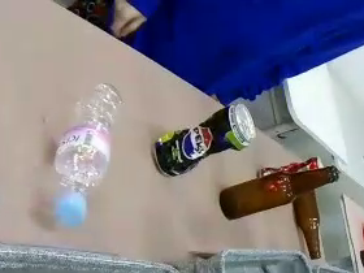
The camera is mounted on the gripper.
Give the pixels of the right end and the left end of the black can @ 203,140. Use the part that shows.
252,120 and 155,162
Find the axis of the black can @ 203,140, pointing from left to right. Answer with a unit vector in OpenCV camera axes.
(0.82, -0.37, -0.44)
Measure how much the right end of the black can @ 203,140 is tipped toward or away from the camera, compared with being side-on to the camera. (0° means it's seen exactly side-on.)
24° toward the camera
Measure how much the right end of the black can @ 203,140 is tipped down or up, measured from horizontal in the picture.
24° up
